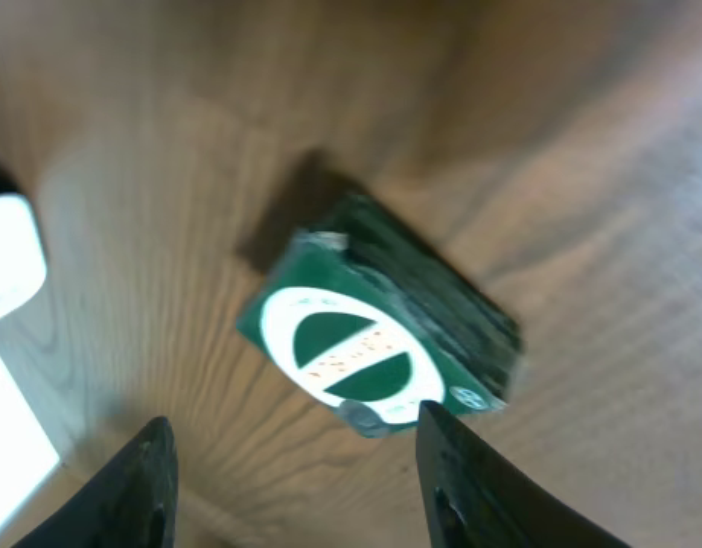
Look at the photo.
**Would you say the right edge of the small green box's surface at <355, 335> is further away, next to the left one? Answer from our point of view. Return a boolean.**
false

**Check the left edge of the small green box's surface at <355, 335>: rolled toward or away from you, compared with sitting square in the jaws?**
away

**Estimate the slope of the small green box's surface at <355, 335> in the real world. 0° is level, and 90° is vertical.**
4 degrees

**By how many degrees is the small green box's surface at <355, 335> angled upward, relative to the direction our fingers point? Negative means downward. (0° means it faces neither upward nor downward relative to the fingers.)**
-19

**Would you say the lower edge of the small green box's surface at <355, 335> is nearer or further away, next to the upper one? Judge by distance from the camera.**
further away

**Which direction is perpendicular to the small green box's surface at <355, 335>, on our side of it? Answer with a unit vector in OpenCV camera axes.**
(-0.39, 0.60, -0.70)

